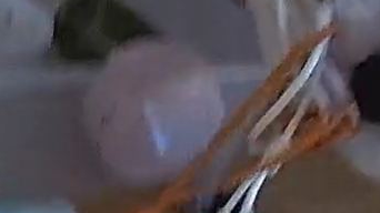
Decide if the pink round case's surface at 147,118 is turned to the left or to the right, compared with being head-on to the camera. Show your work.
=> Normal (right, down, forward): [0.47, 0.71, -0.53]
Result: to the right
